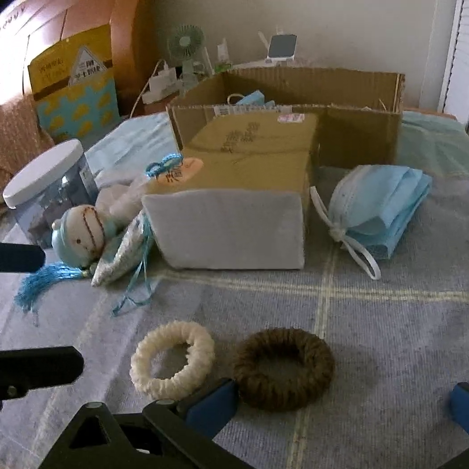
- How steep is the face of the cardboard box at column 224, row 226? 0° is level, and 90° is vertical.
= 87°
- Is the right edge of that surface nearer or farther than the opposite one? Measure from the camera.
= Nearer
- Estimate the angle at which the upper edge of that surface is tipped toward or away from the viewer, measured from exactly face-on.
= Toward the viewer by 37°
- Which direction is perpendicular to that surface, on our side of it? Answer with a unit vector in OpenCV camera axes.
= x=-0.24, y=0.59, z=-0.77
